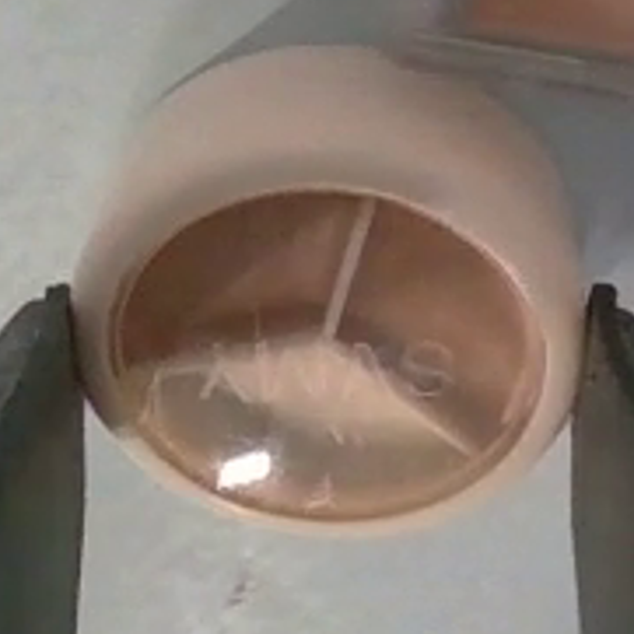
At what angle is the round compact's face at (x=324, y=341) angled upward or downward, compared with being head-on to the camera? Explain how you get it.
Normal (right, down, forward): [-0.05, 0.44, -0.90]
Result: downward by 27°
